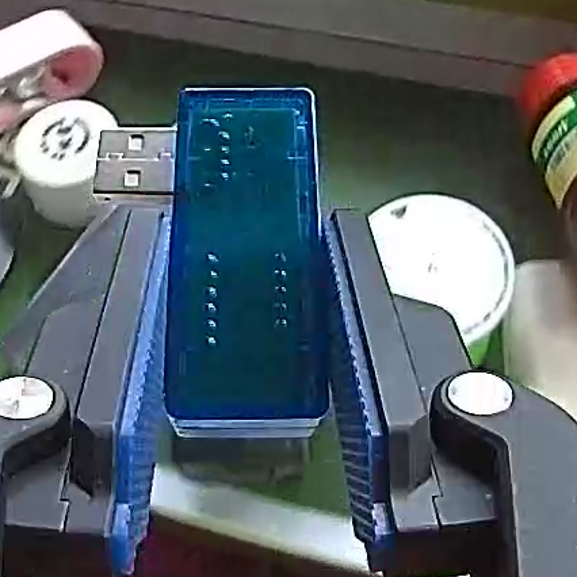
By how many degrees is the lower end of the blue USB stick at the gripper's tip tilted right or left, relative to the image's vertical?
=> 1° right
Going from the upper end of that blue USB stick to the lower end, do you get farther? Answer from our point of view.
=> no
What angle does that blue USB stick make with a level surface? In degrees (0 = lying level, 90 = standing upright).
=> 10°
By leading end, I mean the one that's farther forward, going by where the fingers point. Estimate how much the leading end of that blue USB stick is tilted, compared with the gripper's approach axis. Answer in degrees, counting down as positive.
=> -41
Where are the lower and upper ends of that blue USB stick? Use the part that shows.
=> (247, 440) and (244, 88)
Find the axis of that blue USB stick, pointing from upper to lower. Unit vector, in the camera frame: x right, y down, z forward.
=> [0.03, 0.96, -0.29]
